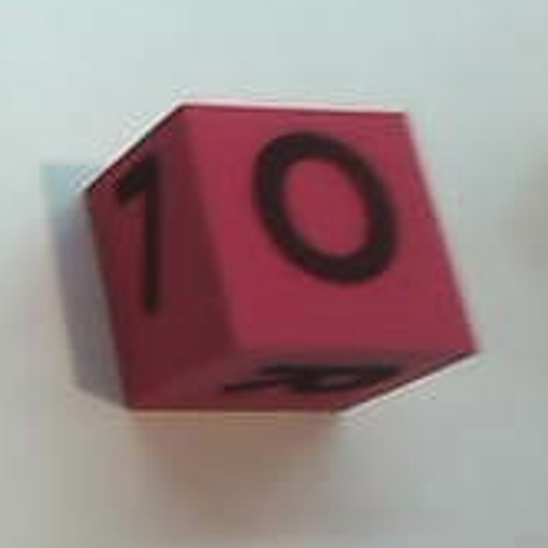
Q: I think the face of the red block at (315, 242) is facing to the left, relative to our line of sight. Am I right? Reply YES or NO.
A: NO
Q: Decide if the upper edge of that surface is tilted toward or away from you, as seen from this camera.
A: Away.
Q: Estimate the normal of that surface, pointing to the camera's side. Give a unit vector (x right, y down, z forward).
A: x=0.45, y=-0.35, z=-0.82
